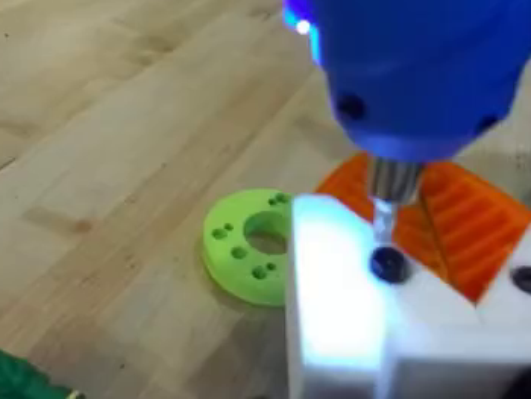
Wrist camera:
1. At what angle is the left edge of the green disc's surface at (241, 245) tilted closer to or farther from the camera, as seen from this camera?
closer by 8 degrees
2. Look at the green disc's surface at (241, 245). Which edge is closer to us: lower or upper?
lower
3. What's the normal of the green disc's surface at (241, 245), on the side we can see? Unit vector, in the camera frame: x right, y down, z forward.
(0.13, -0.71, -0.69)
